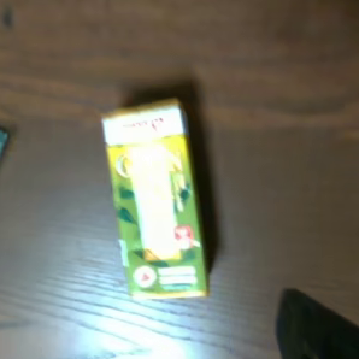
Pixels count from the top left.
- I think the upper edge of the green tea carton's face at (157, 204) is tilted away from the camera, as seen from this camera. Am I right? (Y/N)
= N
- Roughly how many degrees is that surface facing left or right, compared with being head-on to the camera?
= left by 9 degrees
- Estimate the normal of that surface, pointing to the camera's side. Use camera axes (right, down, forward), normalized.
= [-0.10, 0.10, -0.99]
